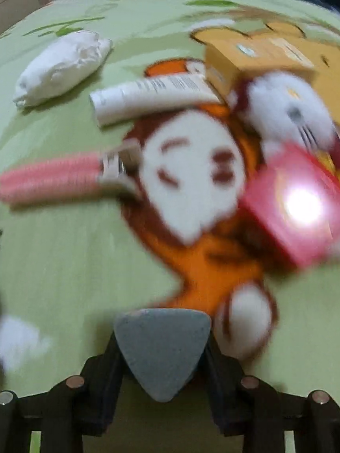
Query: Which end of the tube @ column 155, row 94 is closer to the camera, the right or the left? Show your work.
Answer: Ends: left column 94, row 112; right column 218, row 84
Axis, right to left (right, down, forward): [-0.88, 0.40, -0.27]
Result: left
